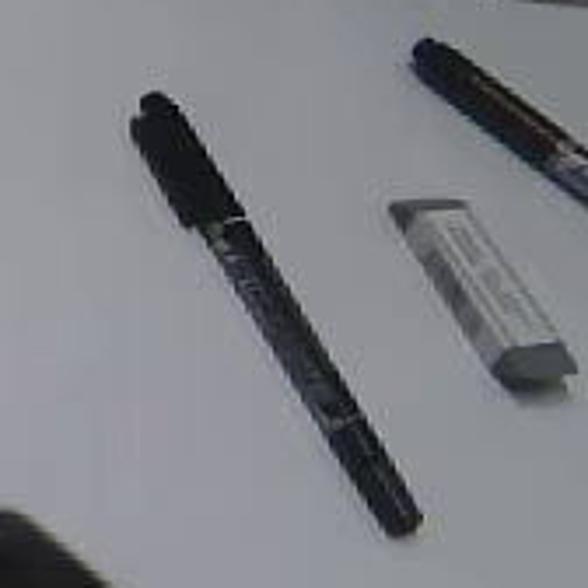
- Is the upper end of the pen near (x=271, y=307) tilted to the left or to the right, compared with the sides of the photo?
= left
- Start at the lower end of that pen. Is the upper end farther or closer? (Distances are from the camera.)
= farther
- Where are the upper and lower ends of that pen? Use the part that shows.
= (x=141, y=98) and (x=412, y=533)
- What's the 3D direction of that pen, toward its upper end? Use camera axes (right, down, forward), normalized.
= [-0.43, -0.76, 0.48]
